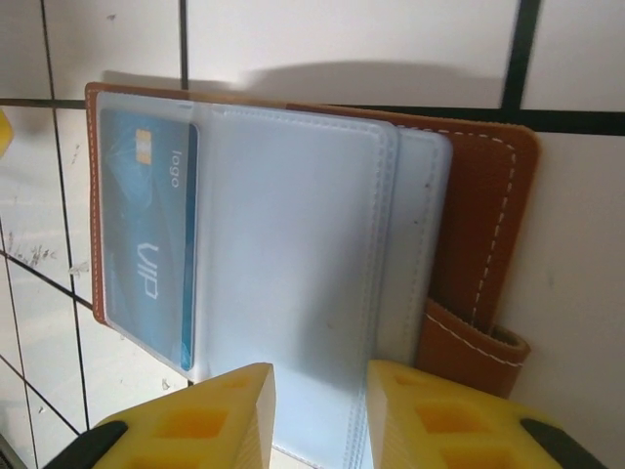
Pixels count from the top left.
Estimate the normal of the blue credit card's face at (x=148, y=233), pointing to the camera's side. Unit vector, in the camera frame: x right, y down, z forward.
(-0.59, 0.16, -0.79)
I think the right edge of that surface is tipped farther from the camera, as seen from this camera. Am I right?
No.
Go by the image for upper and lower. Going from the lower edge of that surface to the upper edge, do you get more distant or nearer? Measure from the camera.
Nearer.
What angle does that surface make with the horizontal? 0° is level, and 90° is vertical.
2°.
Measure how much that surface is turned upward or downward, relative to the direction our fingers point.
Up by 16°.
